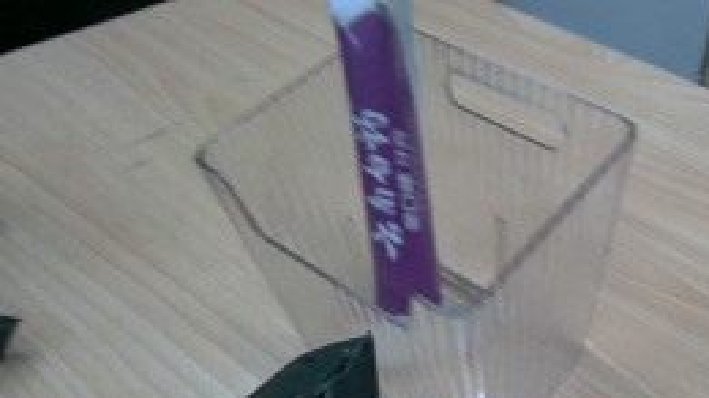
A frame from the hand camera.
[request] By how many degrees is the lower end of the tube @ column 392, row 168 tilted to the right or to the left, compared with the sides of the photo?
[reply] 7° right
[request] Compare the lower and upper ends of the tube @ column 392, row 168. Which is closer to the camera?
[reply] upper
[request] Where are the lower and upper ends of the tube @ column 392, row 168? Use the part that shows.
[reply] column 411, row 316 and column 370, row 0
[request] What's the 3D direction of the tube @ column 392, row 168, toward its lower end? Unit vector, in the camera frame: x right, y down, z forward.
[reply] [0.12, 0.96, 0.27]
